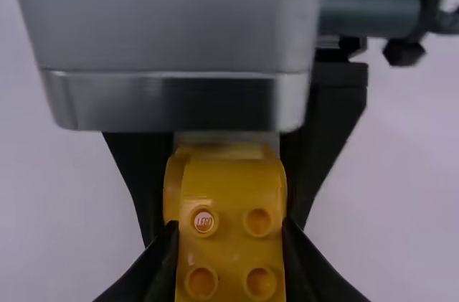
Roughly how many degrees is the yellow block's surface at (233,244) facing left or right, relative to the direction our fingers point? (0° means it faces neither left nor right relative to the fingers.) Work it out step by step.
Normal (right, down, forward): x=0.05, y=-0.22, z=-0.97
Fingers: x=0.01, y=-0.49, z=0.87
Result: right by 5°
